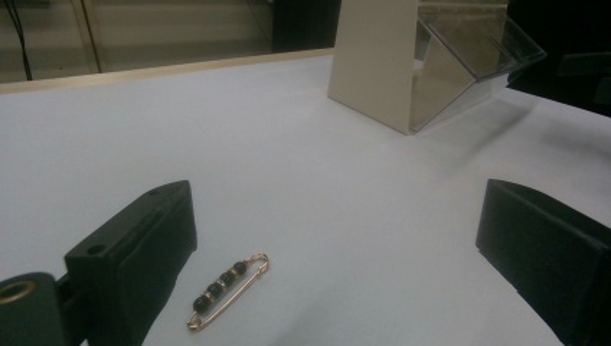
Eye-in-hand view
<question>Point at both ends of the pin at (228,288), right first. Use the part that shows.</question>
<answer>(266,255) and (186,325)</answer>
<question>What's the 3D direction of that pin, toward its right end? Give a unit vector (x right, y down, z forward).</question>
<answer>(0.57, -0.38, 0.73)</answer>
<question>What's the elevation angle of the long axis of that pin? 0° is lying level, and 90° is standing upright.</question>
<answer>2 degrees.</answer>
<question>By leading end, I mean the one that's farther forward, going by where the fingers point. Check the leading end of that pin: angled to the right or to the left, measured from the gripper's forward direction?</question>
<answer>To the right.</answer>
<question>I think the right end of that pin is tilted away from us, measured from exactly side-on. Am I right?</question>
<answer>Yes.</answer>
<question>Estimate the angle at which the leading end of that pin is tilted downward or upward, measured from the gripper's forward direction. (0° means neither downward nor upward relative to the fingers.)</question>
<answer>10 degrees upward.</answer>
